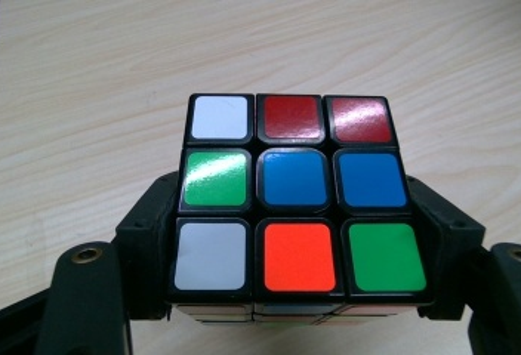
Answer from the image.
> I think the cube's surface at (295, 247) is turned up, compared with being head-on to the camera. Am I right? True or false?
true
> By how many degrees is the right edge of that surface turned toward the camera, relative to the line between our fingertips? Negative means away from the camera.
0
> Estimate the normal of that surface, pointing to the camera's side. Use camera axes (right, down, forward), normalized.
[0.01, -0.51, -0.86]
